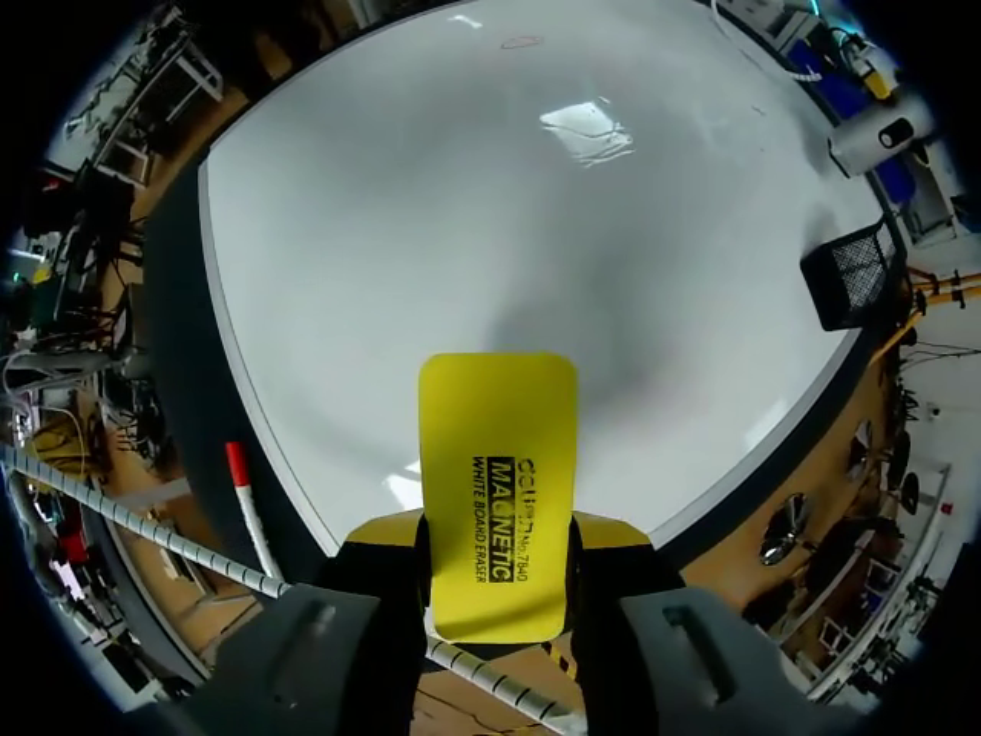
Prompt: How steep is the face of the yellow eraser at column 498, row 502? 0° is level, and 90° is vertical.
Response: 5 degrees.

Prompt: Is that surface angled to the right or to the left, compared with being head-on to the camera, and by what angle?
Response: Right by 2 degrees.

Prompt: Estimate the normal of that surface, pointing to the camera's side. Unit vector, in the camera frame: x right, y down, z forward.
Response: x=0.01, y=-0.08, z=-1.00

